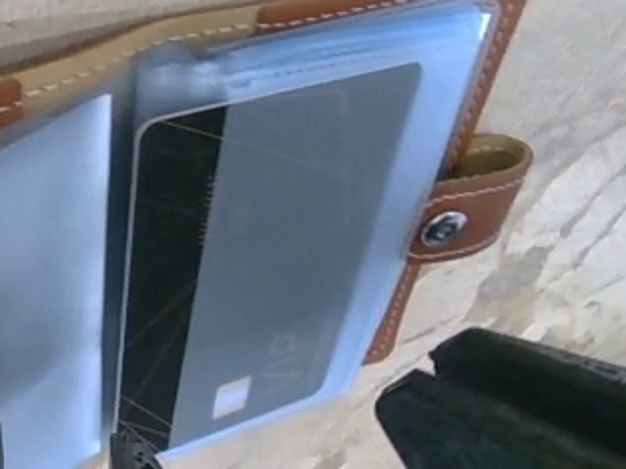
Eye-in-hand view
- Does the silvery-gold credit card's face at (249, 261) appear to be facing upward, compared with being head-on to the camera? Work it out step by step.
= Normal (right, down, forward): (0.58, 0.58, -0.57)
Result: no
